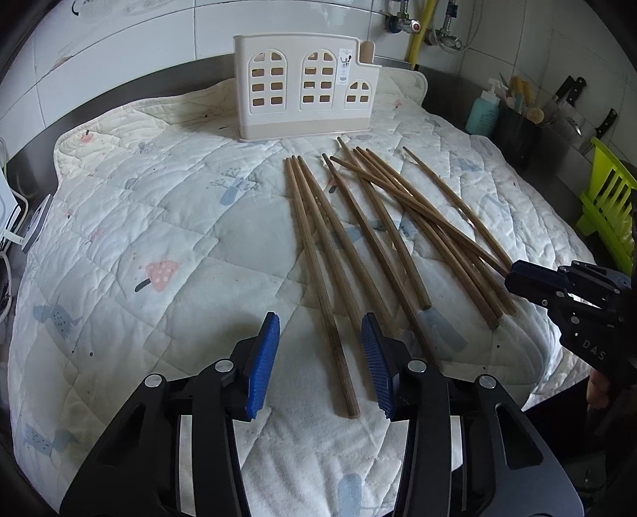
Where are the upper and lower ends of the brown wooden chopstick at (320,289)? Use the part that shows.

(287,158) and (356,418)

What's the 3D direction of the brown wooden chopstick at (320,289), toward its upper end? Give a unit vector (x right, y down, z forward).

x=-0.22, y=-0.78, z=0.58

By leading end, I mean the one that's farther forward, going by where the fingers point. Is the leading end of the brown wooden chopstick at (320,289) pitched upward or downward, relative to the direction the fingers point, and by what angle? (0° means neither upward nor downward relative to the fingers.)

up by 38 degrees

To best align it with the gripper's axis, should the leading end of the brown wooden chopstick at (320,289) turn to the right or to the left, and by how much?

turn it right by 16 degrees

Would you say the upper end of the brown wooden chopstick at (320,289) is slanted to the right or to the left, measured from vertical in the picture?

left

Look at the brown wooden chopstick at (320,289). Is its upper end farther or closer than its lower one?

farther

